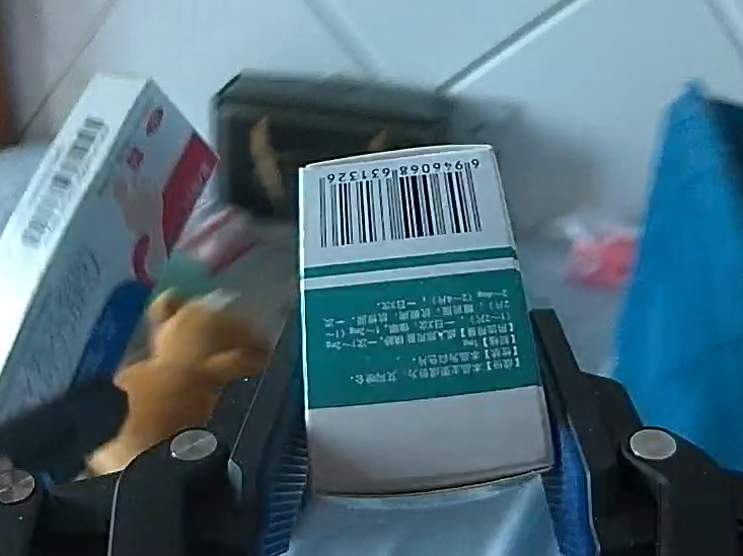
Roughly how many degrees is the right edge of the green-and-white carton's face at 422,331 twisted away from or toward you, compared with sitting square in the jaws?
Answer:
Toward by 1 degree.
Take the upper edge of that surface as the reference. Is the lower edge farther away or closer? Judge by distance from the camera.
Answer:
Closer.
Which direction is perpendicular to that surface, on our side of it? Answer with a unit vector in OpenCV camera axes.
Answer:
x=-0.09, y=-0.34, z=-0.93
